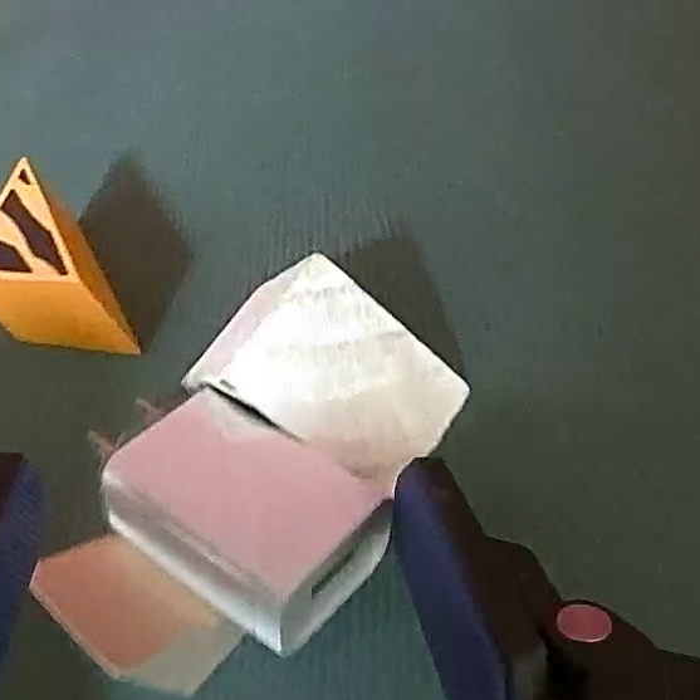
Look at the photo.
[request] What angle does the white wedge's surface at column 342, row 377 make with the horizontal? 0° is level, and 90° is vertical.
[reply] 44°
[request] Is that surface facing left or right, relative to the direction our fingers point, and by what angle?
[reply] right by 11°
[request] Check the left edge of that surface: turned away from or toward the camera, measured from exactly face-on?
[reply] toward
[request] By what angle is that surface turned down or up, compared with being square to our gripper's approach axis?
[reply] up by 24°
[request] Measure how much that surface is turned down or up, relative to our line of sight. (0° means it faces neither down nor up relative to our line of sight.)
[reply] up by 2°
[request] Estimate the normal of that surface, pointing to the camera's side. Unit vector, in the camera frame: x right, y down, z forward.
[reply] x=0.34, y=-0.06, z=-0.94
